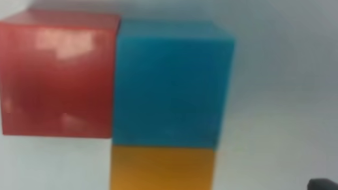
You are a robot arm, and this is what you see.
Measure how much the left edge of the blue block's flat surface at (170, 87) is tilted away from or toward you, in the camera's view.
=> 5 degrees toward.
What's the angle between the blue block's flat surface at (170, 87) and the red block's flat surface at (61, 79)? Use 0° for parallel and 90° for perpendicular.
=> 2 degrees.
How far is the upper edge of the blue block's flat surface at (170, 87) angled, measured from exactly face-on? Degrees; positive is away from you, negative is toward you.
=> -18
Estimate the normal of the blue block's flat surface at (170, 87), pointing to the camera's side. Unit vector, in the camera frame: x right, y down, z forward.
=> x=0.08, y=0.32, z=-0.94
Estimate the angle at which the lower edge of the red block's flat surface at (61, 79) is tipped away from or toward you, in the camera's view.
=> 17 degrees away.
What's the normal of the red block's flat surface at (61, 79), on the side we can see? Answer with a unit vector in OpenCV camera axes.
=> x=0.11, y=0.32, z=-0.94
